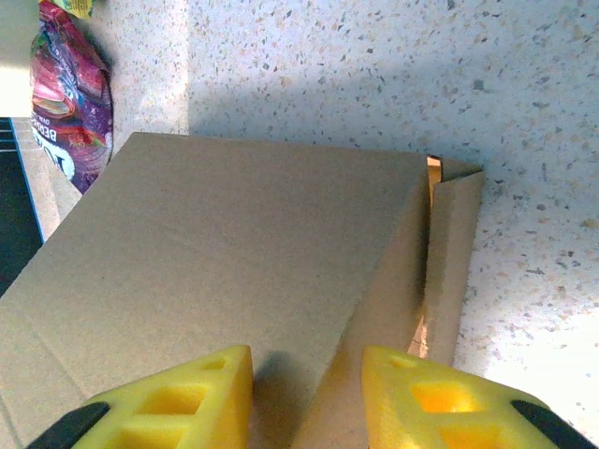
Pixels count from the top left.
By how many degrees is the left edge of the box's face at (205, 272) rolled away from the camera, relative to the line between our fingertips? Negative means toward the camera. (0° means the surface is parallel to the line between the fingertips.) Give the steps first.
Normal (right, down, forward): (-0.48, -0.51, -0.72)
Line between the fingertips: (1.00, -0.01, -0.01)
Result: 27
